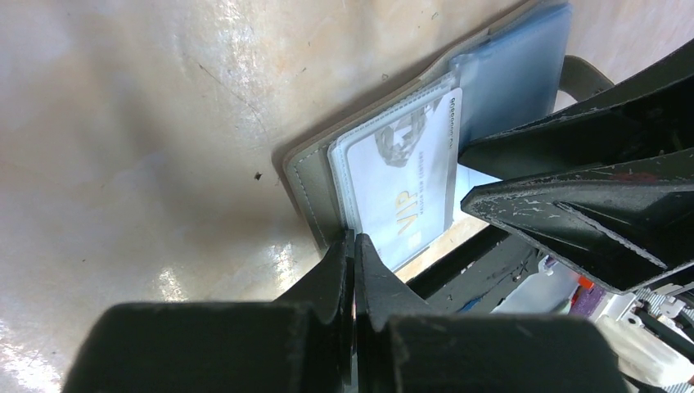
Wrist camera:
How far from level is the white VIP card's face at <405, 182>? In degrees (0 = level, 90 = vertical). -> 2°
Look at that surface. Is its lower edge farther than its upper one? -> yes
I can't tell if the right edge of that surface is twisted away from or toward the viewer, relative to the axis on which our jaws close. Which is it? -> away
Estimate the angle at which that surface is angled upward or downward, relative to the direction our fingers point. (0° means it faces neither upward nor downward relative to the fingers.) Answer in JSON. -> {"direction": "up", "degrees": 13}
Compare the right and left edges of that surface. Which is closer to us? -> left
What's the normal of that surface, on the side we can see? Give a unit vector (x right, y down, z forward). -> (0.57, 0.49, -0.66)
